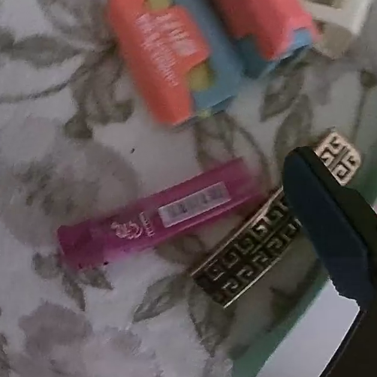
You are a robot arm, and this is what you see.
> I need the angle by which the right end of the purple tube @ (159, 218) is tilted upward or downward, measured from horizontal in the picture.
Upward by 23°.
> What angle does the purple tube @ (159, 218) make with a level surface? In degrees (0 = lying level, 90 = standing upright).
1°.
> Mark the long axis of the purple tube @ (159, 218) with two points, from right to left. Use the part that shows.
(254, 173) and (61, 255)
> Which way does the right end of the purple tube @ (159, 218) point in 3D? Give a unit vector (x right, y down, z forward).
[0.90, -0.43, 0.01]
